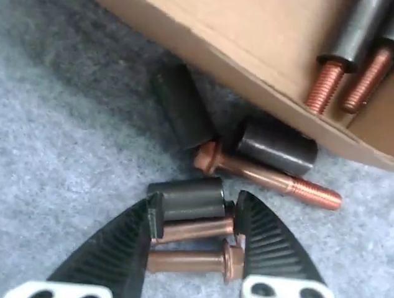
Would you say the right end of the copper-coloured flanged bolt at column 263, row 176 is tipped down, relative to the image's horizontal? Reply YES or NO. YES
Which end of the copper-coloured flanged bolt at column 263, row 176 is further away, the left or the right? right
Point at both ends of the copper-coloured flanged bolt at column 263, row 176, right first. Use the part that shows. column 340, row 204 and column 197, row 152
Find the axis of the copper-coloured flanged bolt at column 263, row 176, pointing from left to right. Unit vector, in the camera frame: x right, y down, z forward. [0.93, 0.33, 0.15]
